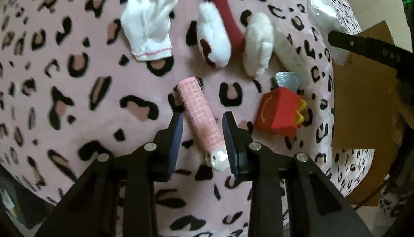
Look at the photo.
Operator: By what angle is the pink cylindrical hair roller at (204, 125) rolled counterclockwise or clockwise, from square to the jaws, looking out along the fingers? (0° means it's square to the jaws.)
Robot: 24 degrees counterclockwise
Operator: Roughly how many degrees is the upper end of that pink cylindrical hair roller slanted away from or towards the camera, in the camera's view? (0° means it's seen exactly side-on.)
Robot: 4 degrees towards
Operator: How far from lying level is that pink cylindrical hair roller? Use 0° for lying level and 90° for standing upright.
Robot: 7 degrees
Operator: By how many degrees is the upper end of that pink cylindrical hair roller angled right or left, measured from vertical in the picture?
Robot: 22 degrees left
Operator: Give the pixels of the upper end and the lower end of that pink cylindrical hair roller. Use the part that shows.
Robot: (186, 78) and (223, 171)
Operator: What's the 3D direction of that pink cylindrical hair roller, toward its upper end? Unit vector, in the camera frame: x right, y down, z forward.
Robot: x=-0.36, y=-0.93, z=-0.02
